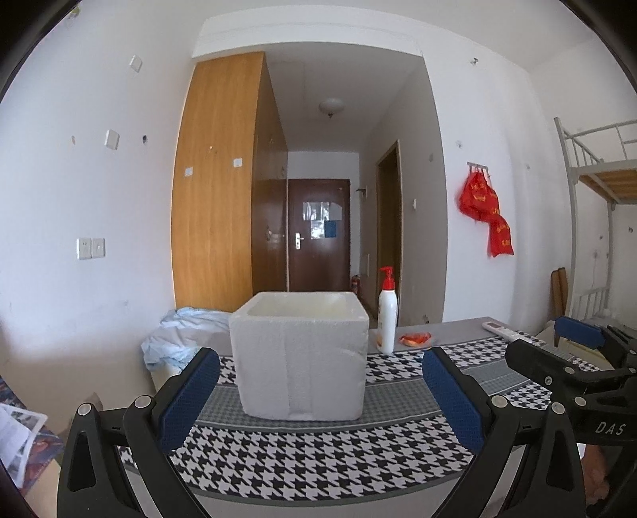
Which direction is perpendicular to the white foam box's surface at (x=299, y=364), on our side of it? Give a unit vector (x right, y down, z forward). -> [-0.01, 0.07, -1.00]
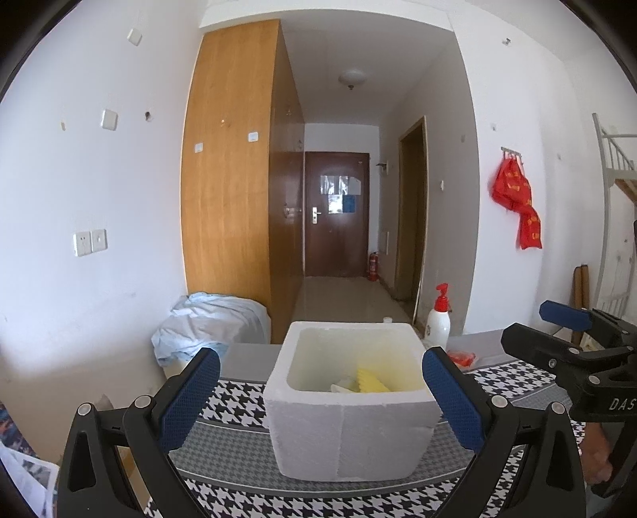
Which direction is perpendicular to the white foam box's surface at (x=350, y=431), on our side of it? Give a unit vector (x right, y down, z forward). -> [-0.07, 0.18, -0.98]
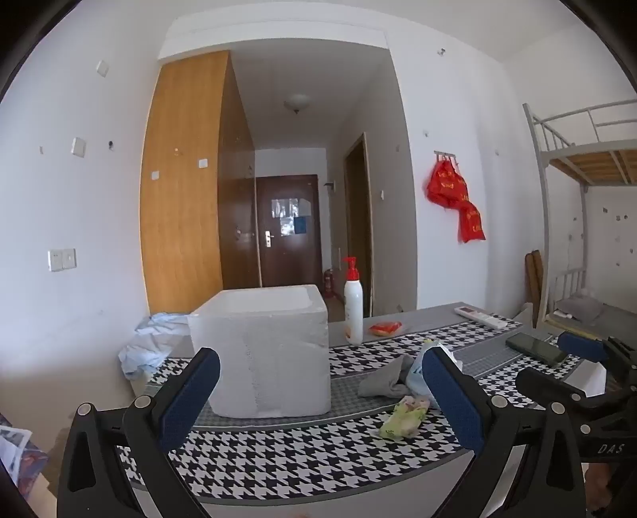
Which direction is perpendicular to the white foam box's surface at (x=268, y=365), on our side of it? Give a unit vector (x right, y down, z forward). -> [0.10, 0.08, -0.99]
